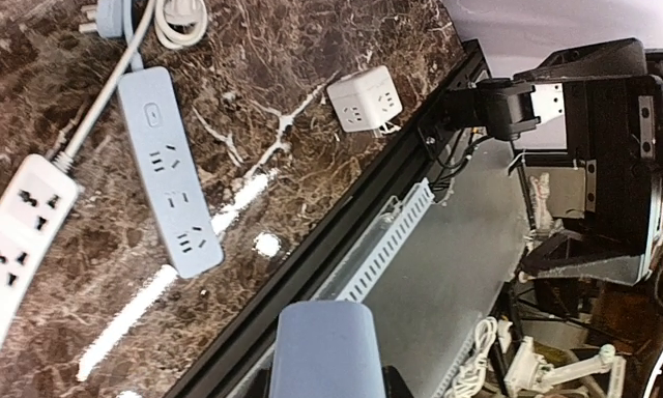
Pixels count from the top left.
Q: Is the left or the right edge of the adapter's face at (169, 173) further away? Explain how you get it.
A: Normal (right, down, forward): [0.64, 0.06, -0.77]
Result: Right.
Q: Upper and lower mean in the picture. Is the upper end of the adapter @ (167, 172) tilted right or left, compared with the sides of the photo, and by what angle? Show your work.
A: Ends: upper (140, 70); lower (202, 273)
Result: 17 deg left.
